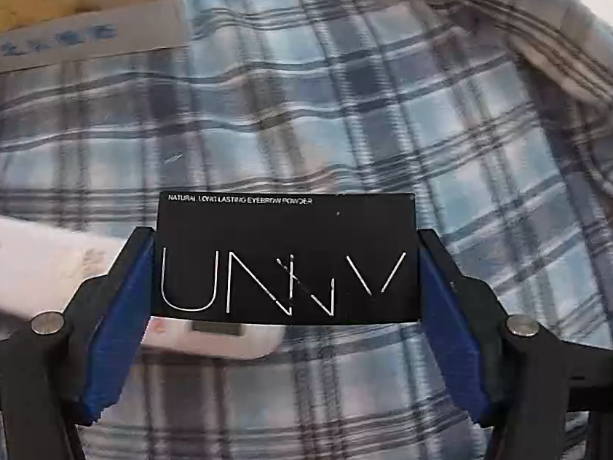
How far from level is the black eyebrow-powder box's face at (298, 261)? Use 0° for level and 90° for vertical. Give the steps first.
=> Normal (right, down, forward): [0.02, -0.16, -0.99]
Up: [0.03, -0.31, -0.95]
Result: 9°
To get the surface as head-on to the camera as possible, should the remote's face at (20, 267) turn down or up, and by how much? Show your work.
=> Normal (right, down, forward): [0.04, -0.32, -0.95]
Result: turn it 17° down
